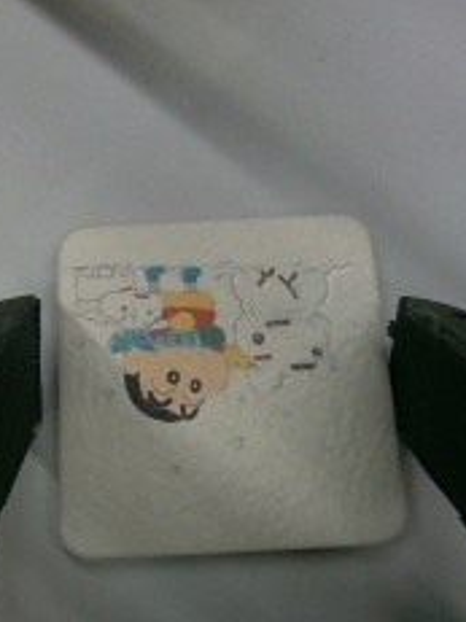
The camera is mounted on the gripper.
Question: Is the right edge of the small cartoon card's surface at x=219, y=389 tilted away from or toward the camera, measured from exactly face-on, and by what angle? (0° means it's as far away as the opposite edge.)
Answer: 4° away

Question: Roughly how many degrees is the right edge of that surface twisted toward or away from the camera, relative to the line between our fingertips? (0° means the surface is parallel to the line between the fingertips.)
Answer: 2° toward

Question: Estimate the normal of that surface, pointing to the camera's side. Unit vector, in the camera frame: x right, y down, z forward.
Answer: x=0.08, y=-0.19, z=-0.98

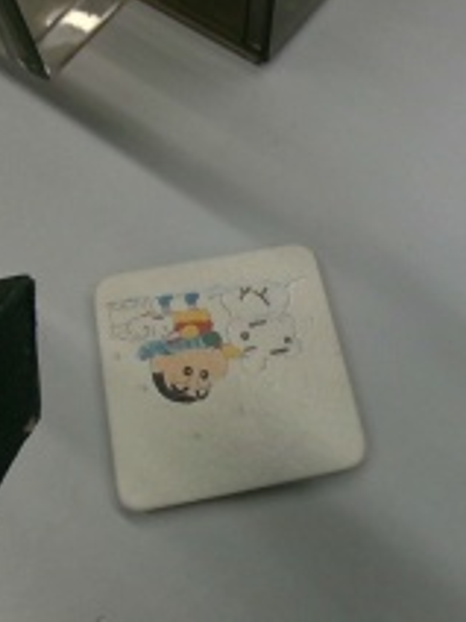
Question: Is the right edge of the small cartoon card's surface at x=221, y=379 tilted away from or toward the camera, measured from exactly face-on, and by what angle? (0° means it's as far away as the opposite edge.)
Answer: 0°

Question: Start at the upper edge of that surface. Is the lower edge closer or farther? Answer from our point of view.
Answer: closer

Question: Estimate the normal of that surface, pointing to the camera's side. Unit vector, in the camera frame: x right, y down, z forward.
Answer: x=0.01, y=-0.37, z=-0.93

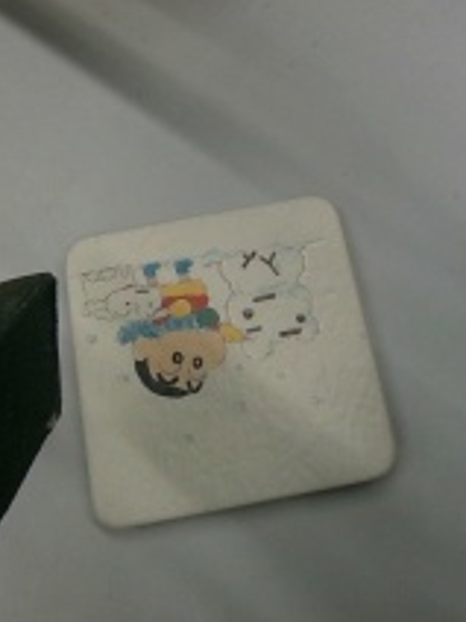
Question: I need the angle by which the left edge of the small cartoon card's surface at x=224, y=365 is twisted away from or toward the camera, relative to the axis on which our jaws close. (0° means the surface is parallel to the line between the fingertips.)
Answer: 3° away

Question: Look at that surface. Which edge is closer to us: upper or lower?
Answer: lower

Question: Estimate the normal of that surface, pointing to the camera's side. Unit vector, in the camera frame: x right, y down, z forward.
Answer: x=-0.05, y=-0.25, z=-0.97

